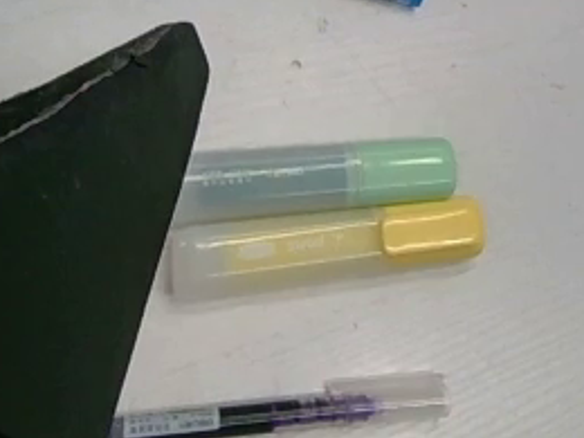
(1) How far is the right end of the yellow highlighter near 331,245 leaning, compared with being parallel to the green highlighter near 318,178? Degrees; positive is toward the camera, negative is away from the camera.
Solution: -2
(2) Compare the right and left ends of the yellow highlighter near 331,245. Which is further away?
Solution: Right
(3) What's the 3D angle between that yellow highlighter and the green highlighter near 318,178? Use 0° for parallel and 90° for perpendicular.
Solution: 2°
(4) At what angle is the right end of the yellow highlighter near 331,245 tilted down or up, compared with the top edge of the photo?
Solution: 7° up
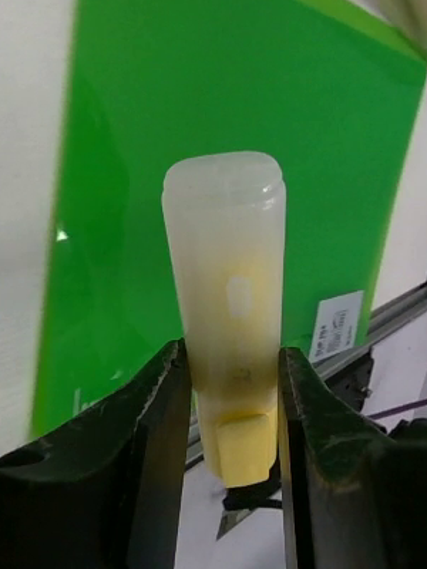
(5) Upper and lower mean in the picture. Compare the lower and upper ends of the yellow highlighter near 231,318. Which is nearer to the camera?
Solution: Upper
